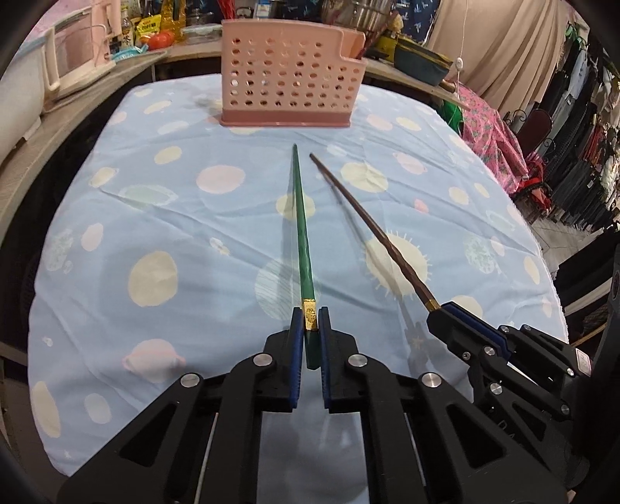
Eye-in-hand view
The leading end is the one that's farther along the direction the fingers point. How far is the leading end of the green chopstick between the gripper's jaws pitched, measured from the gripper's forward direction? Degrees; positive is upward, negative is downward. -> 32
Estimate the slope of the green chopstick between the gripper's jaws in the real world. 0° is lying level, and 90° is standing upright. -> 11°.
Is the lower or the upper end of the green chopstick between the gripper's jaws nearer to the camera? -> The lower end.
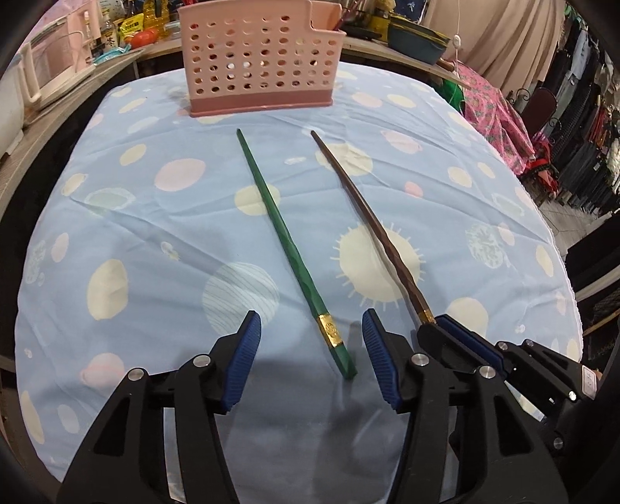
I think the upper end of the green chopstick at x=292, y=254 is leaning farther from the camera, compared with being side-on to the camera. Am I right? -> Yep.
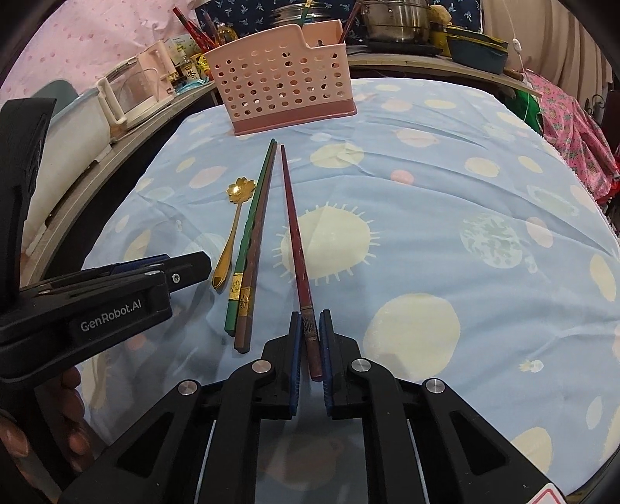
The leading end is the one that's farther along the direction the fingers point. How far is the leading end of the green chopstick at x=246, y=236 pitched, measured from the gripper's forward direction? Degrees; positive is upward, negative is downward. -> 38
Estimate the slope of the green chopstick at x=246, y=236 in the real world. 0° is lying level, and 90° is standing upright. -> 1°.
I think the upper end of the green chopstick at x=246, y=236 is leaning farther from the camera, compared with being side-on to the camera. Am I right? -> Yep.
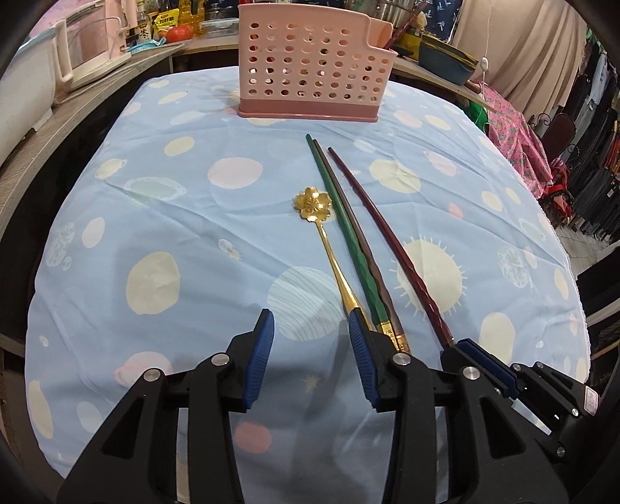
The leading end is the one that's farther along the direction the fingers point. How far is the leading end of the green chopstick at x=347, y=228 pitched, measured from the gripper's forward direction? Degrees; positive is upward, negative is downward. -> 44
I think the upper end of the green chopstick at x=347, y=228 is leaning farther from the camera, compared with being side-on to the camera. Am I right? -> Yep.
